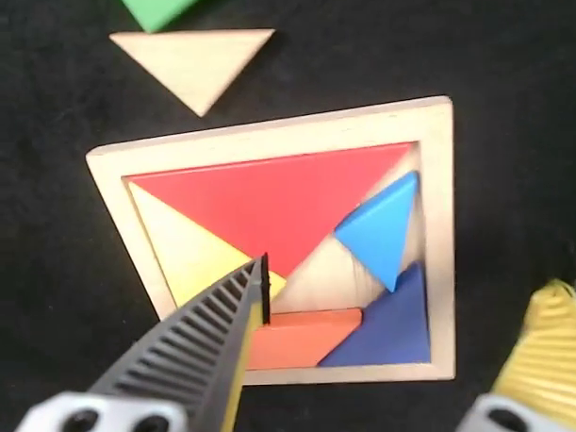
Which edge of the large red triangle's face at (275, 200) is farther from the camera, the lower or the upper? lower
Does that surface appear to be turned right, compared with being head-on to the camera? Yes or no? no
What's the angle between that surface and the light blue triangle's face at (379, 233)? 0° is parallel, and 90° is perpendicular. 1°
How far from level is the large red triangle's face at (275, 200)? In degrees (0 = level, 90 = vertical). 1°
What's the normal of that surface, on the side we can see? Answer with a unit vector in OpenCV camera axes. [-0.10, 0.50, -0.86]
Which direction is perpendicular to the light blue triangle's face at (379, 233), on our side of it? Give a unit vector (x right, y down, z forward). [-0.08, 0.50, -0.86]
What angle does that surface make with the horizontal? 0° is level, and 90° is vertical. 1°
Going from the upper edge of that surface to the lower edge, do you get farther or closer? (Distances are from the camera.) farther
